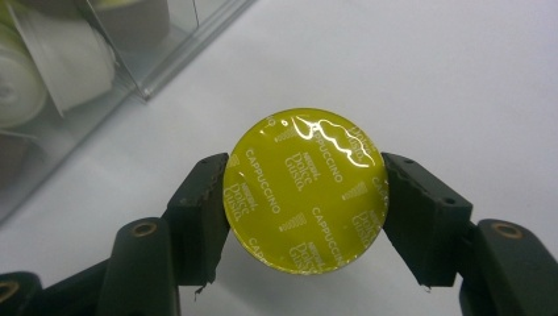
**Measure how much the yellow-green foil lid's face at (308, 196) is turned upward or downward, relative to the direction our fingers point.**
25° up.

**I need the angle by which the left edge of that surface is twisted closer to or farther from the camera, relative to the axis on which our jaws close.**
2° farther.

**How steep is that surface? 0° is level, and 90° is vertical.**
17°.

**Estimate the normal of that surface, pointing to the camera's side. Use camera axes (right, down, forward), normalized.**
x=-0.02, y=-0.12, z=-0.99

